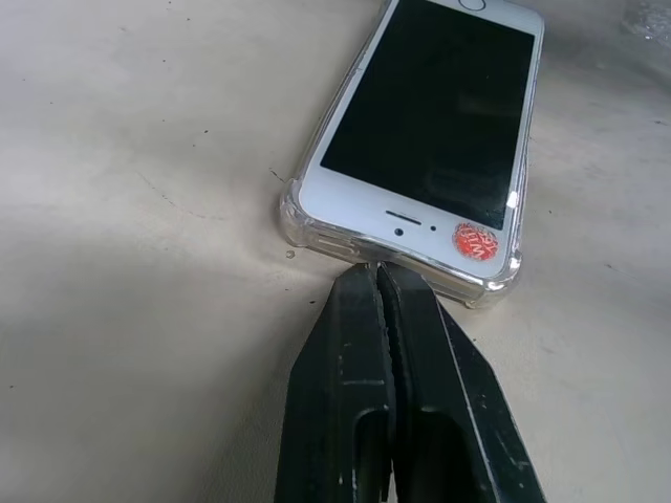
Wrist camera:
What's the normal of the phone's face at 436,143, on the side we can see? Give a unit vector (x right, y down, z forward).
[0.16, -0.45, -0.88]
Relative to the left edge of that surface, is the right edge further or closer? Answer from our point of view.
further
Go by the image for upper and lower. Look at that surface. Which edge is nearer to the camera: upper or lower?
lower
